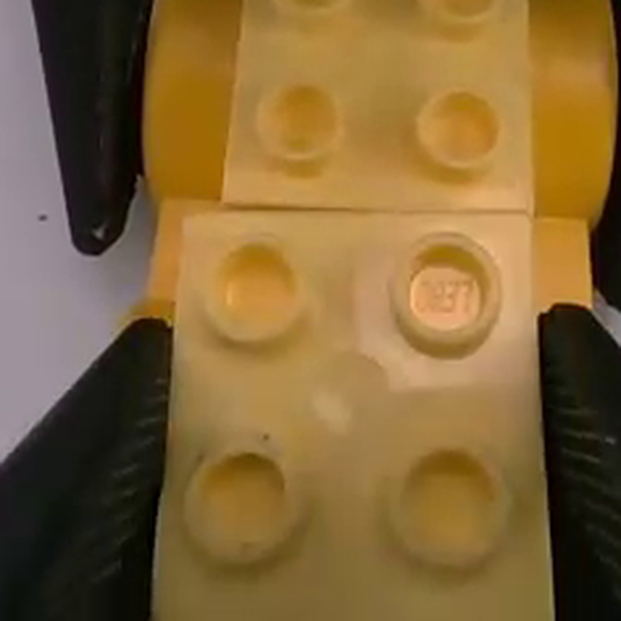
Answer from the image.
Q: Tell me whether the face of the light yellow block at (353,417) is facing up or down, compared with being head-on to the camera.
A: up
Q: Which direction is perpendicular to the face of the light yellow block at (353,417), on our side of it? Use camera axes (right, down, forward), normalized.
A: (-0.02, -0.26, -0.97)
